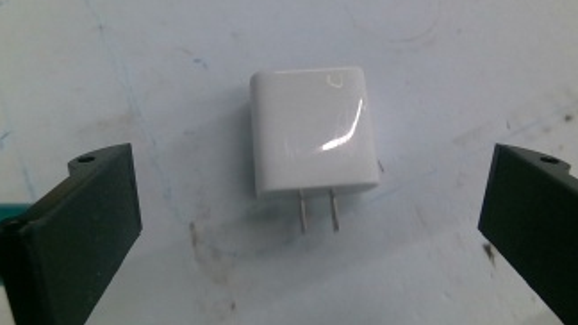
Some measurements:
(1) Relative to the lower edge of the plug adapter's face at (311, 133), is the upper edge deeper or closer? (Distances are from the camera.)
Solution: Deeper.
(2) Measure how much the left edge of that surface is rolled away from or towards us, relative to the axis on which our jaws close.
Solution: Towards us by 2 degrees.
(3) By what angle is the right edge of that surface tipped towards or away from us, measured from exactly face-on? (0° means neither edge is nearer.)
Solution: Away from us by 7 degrees.
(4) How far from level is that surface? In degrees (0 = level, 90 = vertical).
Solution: 2 degrees.
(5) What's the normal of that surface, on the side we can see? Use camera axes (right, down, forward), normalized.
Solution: (0.07, -0.20, -0.98)
